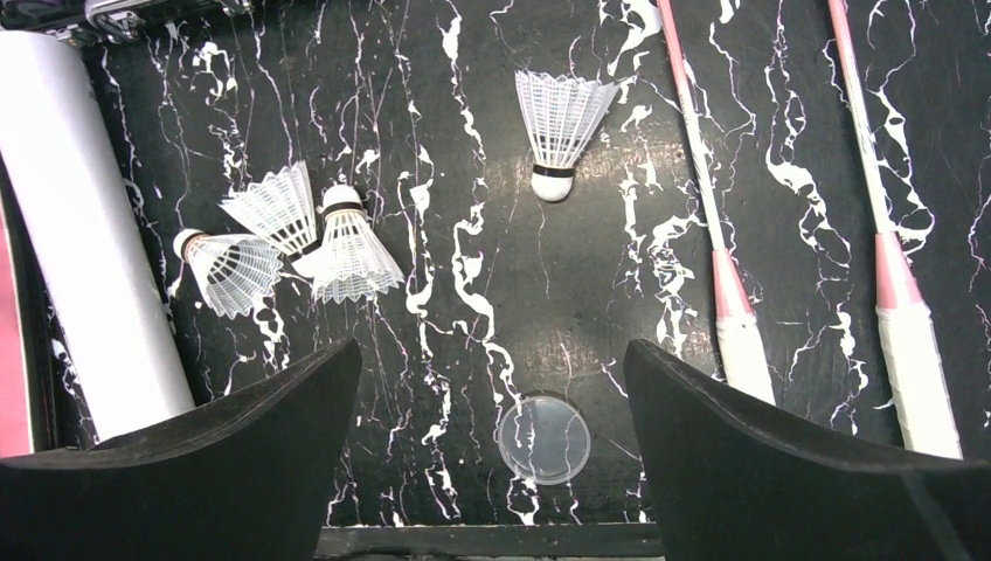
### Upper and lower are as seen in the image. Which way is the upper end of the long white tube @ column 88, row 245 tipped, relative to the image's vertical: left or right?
left

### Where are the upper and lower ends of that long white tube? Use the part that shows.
column 24, row 32 and column 142, row 427

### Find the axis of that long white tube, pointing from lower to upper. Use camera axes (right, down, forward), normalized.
[-0.24, -0.97, -0.05]

